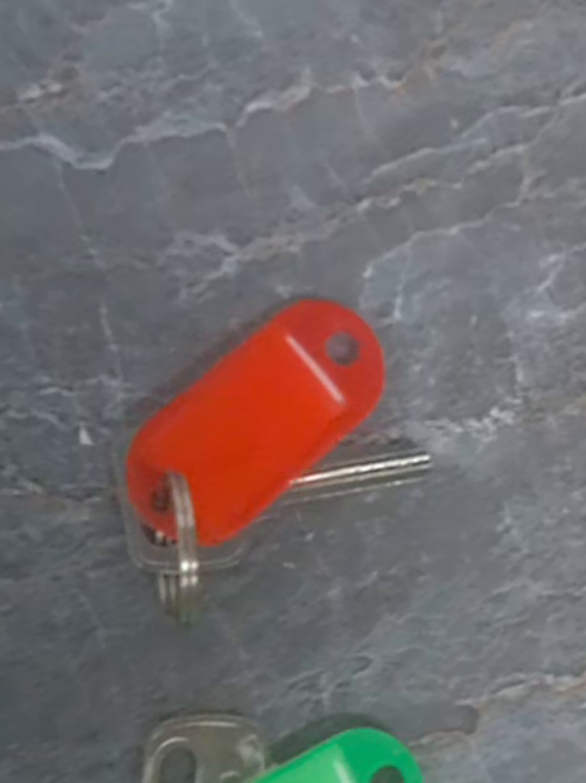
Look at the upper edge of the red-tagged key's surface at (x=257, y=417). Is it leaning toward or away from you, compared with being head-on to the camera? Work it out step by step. Normal (right, down, forward): [0.14, -0.25, -0.96]
Result: away from me
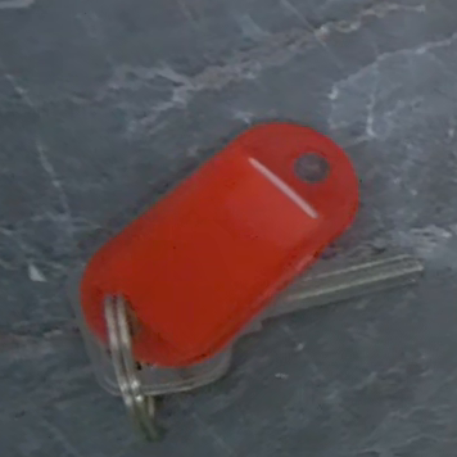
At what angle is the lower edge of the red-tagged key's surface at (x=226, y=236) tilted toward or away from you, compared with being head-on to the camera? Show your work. Normal (right, down, forward): [-0.14, -0.29, -0.95]
Result: toward me by 16 deg
